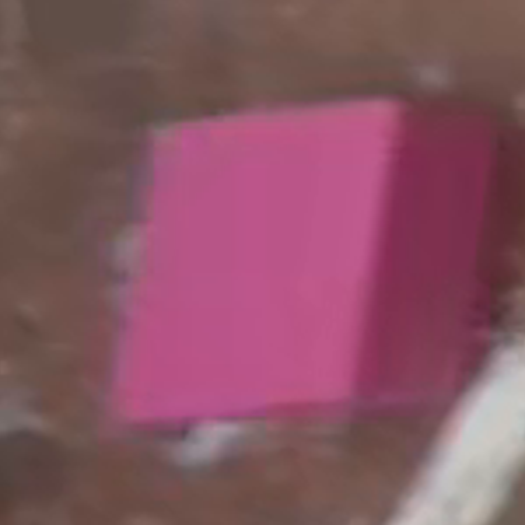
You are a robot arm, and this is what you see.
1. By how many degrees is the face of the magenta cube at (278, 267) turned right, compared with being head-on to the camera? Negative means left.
-47
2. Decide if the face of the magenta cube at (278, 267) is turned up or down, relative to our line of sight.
up
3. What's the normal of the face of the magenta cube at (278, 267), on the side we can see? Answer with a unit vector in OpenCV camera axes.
(-0.73, -0.10, -0.68)
